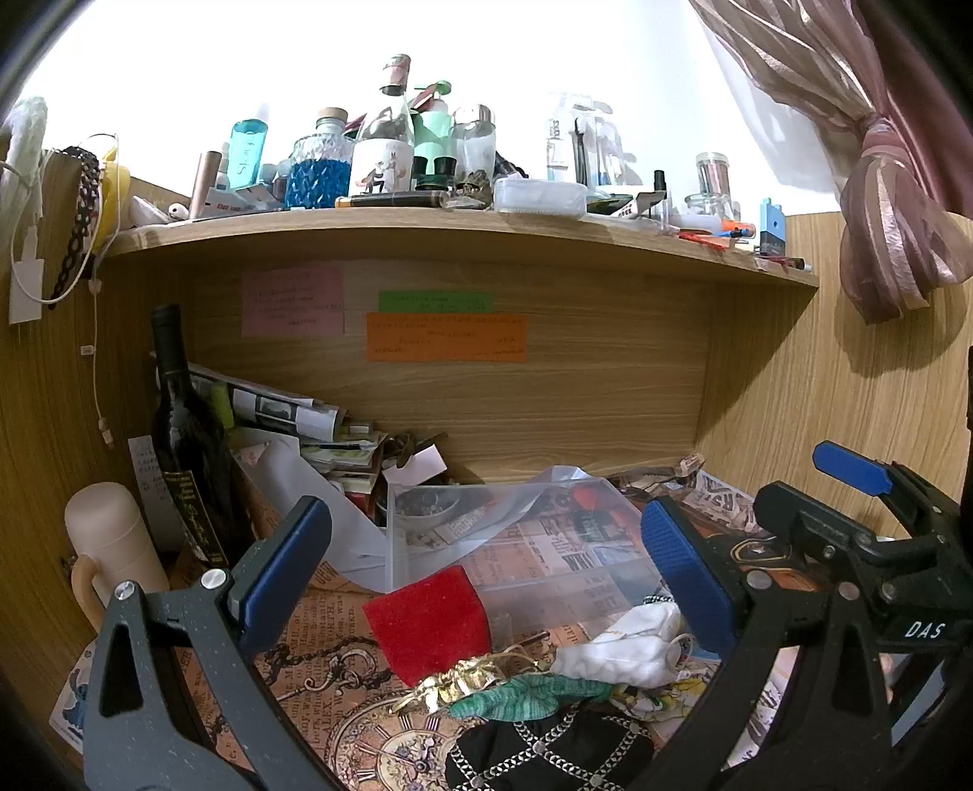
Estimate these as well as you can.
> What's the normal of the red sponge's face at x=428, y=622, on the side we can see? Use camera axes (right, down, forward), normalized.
x=0.07, y=-0.55, z=-0.83
